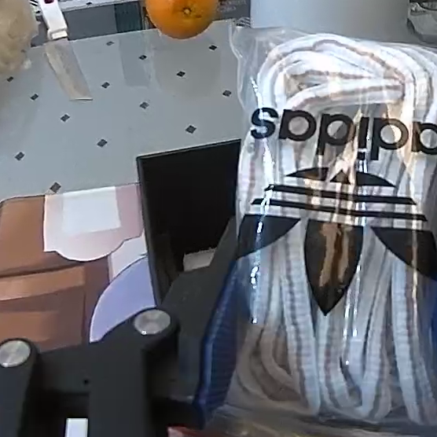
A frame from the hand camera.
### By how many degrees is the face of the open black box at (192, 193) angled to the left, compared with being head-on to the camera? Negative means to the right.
-10

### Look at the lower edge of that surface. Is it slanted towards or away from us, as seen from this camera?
Away.

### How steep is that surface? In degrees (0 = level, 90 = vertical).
75 degrees.

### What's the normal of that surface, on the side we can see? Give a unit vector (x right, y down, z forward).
x=0.20, y=0.49, z=-0.85

